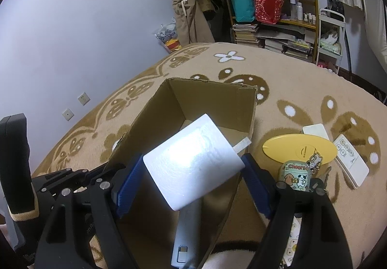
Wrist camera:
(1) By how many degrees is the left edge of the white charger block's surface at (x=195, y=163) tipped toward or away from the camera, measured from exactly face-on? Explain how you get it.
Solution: Normal (right, down, forward): [-0.13, -0.27, -0.95]
Result: 7° away from the camera
